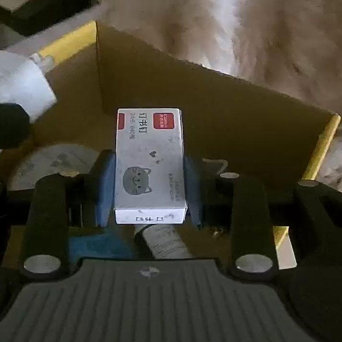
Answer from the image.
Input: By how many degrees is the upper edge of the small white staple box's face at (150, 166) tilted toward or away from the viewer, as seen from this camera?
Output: away by 22 degrees
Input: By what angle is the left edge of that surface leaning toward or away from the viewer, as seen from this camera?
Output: 0 degrees
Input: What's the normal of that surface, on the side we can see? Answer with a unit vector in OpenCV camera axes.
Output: x=0.06, y=-0.36, z=-0.93
